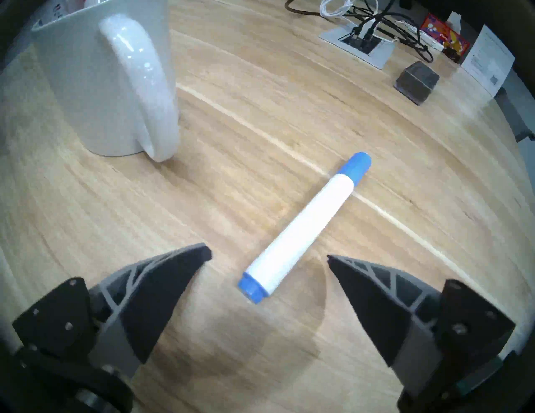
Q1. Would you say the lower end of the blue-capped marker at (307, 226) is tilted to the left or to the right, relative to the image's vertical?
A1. Left.

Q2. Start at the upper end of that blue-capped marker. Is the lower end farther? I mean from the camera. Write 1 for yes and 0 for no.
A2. 0

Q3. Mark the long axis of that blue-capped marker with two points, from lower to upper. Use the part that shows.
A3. (247, 296) and (366, 153)

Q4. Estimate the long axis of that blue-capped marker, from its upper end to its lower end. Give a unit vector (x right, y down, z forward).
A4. x=-0.64, y=0.62, z=-0.45

